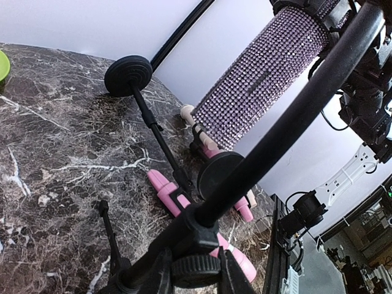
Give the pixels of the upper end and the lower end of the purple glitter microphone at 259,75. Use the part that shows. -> 311,16 and 208,134
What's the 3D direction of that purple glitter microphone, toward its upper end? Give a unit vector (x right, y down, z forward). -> [0.64, -0.72, -0.28]
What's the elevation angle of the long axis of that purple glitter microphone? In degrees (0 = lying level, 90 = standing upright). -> 83°.
